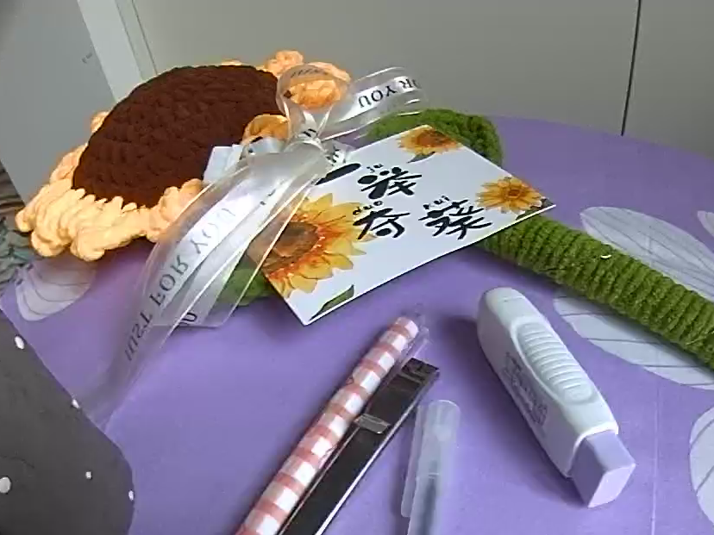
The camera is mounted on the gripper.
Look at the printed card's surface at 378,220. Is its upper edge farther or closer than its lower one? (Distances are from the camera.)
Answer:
farther
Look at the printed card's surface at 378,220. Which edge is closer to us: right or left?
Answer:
right
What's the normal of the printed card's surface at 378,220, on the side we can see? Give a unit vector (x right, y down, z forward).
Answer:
x=-0.17, y=-0.70, z=-0.69
